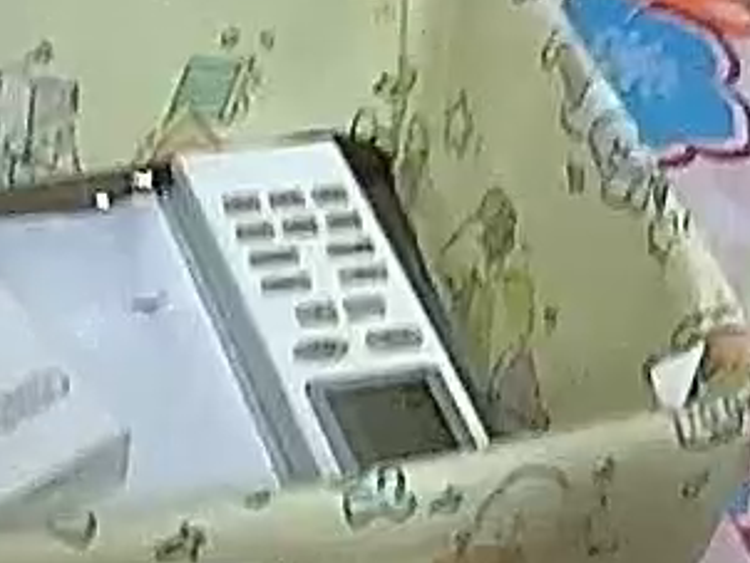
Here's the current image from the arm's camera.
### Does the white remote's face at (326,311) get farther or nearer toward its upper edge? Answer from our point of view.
farther

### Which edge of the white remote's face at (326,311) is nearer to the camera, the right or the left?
left

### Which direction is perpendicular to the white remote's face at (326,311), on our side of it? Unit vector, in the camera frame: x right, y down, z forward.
x=0.28, y=-0.63, z=-0.73

